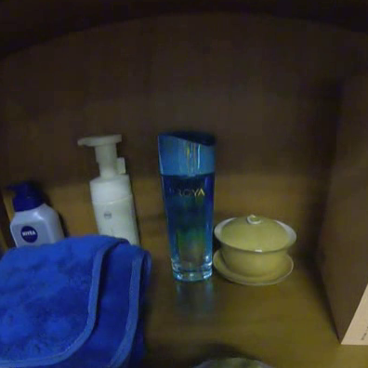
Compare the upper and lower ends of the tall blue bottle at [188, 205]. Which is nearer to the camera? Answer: Upper
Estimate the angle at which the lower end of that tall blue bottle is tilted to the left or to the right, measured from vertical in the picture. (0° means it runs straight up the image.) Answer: 3 degrees right
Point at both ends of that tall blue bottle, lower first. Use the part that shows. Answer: [193, 280] and [185, 131]
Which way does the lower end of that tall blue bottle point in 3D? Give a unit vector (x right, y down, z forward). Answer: (0.05, 0.94, 0.34)
